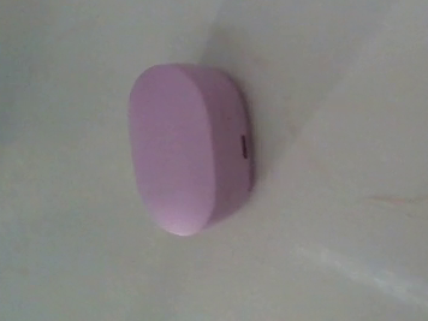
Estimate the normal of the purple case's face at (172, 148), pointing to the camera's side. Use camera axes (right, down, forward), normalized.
x=-0.67, y=0.17, z=-0.72
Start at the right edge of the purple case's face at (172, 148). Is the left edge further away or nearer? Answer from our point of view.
Further away
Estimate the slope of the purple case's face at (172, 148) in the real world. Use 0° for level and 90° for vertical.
1°
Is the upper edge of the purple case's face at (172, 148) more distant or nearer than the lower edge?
Nearer
